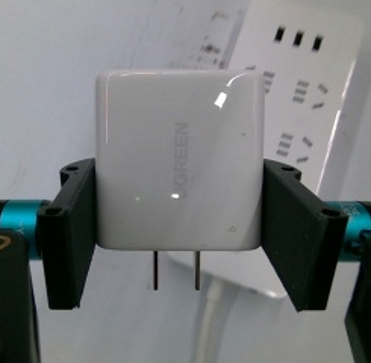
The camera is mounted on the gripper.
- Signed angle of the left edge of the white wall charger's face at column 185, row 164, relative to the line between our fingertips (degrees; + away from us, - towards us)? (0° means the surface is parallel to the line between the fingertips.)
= 3
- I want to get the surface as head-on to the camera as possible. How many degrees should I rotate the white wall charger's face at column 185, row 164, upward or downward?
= 0 degrees
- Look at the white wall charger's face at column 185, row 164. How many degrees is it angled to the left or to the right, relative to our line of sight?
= to the right by 4 degrees
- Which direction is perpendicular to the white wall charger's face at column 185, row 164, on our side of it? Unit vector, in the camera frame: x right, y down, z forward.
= x=0.07, y=0.06, z=-1.00
